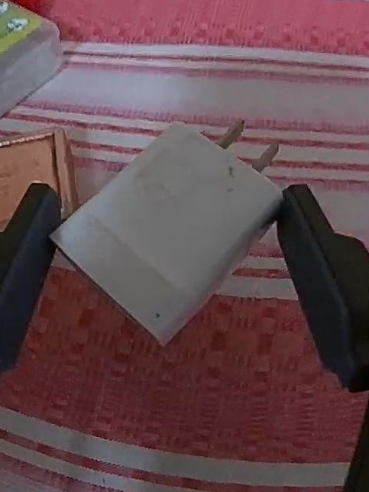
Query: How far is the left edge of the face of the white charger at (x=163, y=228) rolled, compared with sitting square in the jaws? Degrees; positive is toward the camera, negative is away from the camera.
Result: -1
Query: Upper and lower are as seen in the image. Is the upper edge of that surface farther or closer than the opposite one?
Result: farther
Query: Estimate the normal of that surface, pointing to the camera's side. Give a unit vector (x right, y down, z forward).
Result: x=0.02, y=-0.33, z=-0.95
